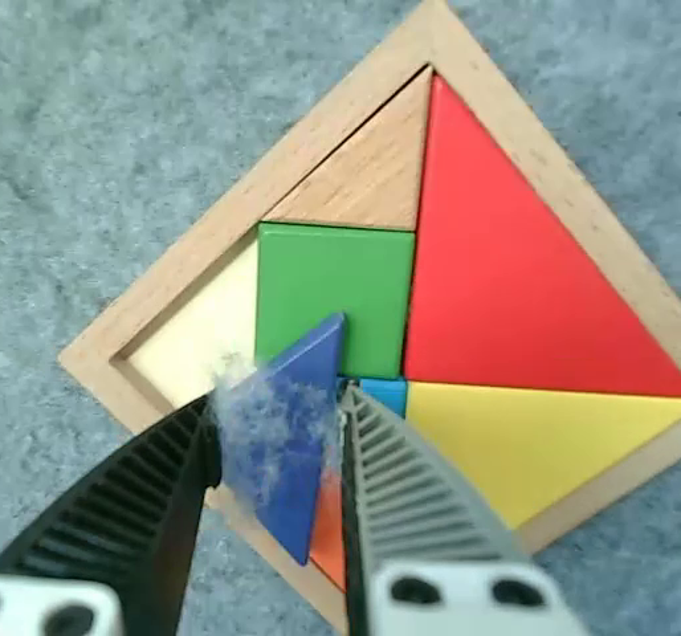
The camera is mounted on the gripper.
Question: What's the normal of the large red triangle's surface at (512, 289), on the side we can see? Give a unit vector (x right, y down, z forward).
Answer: x=0.05, y=0.28, z=-0.96

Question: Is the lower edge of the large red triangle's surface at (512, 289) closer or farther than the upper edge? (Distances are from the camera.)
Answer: Farther.

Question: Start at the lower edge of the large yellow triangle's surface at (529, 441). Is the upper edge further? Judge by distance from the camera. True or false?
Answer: False.

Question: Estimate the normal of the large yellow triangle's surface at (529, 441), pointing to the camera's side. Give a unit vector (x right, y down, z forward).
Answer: x=0.05, y=0.30, z=-0.95

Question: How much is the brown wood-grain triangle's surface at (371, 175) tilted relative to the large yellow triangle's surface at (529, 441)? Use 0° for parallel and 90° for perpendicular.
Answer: 2 deg.

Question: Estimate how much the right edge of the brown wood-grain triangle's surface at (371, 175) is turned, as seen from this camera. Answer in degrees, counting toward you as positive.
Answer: -5

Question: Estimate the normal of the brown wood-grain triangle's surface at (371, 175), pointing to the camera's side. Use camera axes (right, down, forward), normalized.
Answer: x=0.03, y=0.27, z=-0.96

